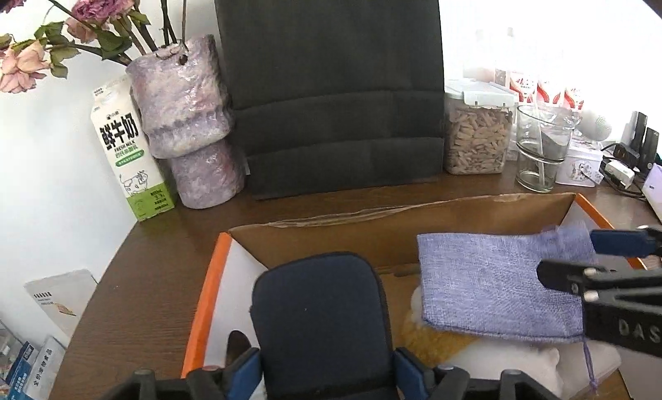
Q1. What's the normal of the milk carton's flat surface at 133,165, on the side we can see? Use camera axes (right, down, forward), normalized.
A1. [0.29, 0.44, -0.85]

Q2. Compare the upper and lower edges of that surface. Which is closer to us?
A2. upper

